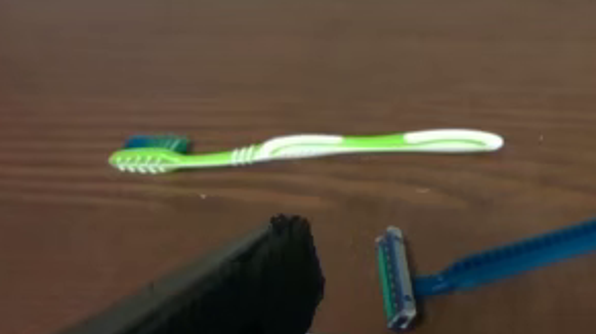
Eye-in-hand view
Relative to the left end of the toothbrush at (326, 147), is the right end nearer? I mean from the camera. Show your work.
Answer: Ends: right (502, 135); left (109, 161)
Axis, left to right (right, down, forward): x=0.96, y=-0.03, z=-0.27
Result: yes
